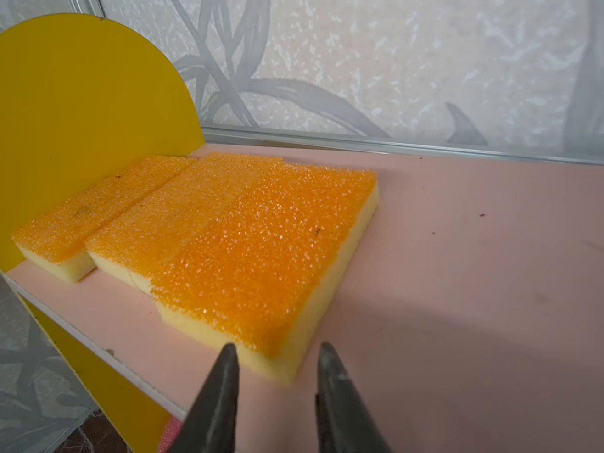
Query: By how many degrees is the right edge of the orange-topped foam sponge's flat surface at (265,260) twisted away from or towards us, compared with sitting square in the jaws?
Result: towards us by 12 degrees
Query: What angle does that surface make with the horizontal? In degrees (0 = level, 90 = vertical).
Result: 1 degree
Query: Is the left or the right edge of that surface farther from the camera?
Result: the left edge
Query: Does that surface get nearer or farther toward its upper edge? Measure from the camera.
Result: farther
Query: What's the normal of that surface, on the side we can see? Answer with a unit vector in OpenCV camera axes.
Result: (-0.16, -0.78, -0.61)
